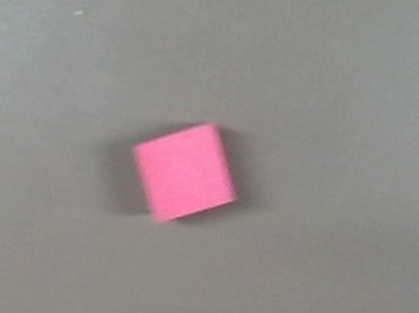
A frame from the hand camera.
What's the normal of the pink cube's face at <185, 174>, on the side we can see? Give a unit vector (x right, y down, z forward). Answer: (0.00, 0.03, -1.00)
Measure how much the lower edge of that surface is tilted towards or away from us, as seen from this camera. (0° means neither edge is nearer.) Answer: 3° away
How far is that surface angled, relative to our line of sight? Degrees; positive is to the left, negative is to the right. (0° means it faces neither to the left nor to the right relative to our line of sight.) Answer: 2
